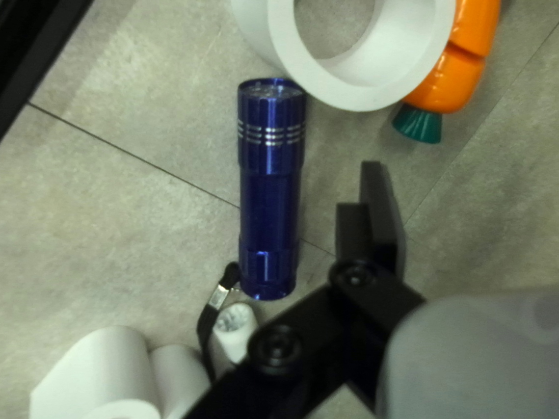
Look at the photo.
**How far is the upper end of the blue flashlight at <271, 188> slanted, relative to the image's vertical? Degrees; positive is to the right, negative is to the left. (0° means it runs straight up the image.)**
2

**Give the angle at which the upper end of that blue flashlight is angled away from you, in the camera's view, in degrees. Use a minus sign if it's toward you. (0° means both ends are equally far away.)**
-30

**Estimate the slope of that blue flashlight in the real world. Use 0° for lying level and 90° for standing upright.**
2 deg.

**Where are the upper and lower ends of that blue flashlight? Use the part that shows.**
<274, 78> and <268, 300>

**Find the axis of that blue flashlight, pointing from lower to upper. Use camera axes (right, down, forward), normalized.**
[0.03, -0.85, -0.52]

